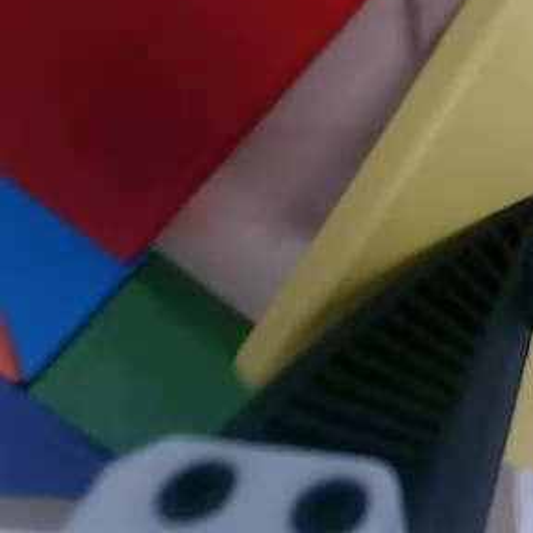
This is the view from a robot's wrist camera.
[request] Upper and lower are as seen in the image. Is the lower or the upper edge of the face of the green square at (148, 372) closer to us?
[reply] Upper
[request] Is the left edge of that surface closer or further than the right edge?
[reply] Further
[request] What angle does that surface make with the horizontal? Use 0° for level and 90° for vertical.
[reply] 20 degrees
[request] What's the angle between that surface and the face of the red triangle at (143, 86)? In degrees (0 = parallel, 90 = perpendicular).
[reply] 18 degrees
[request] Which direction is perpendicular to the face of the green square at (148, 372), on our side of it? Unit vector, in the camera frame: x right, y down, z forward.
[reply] x=-0.18, y=0.35, z=-0.92
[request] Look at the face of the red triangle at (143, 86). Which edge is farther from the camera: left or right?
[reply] Left
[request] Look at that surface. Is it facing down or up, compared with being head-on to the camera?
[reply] Down
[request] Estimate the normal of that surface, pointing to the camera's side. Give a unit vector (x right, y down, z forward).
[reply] x=-0.42, y=0.48, z=-0.77
